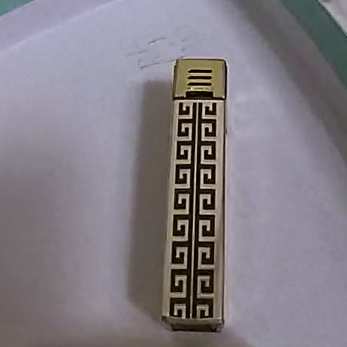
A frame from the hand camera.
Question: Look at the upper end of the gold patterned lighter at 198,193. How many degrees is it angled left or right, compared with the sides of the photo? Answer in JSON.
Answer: {"direction": "right", "degrees": 1}

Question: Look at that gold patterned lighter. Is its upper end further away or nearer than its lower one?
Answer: Further away.

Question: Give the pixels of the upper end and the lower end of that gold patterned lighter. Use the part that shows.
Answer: 201,57 and 195,330

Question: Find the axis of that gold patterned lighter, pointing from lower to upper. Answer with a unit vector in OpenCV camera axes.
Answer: x=0.04, y=-0.90, z=0.43

